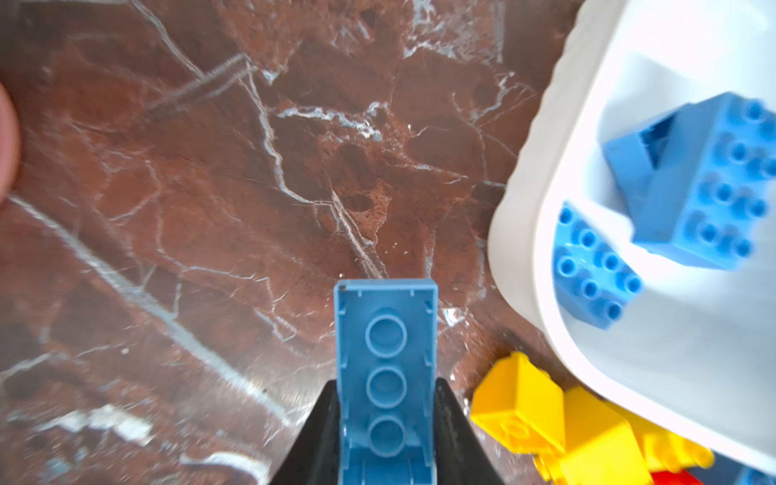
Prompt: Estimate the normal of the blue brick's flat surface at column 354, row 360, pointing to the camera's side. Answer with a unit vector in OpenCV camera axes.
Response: [-0.03, 0.06, -1.00]

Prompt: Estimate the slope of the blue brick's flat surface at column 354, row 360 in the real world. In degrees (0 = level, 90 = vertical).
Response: 6°

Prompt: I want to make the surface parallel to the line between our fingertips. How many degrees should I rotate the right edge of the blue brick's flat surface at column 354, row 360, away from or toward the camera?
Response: turn it away from the camera by 2°

